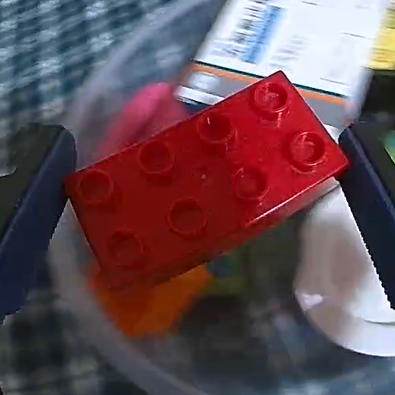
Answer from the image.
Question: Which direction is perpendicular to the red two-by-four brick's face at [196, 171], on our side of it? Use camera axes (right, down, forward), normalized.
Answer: [-0.04, -0.23, -0.97]

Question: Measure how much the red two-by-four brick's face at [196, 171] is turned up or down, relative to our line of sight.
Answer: 16° up

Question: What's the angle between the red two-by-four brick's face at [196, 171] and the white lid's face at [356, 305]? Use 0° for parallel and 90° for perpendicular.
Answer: 20°

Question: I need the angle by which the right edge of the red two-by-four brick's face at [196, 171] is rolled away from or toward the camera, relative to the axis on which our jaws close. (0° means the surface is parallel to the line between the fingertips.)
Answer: 1° toward the camera

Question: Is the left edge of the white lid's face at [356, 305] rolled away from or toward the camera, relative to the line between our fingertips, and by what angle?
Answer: 12° away from the camera

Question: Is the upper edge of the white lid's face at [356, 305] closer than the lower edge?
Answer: No

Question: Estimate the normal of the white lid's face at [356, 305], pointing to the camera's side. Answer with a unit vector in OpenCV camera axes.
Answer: [-0.23, -0.50, -0.84]

